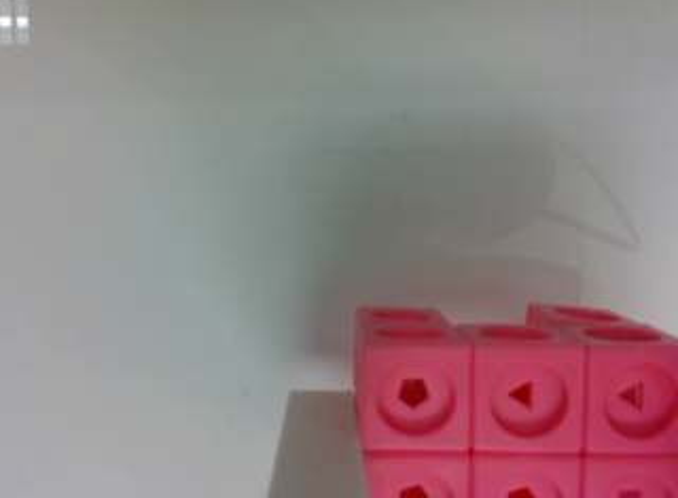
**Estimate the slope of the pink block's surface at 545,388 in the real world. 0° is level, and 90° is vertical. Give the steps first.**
Normal (right, down, forward): (0.04, 0.08, -1.00)
Up: (0.05, 0.09, -0.99)
Result: 1°.

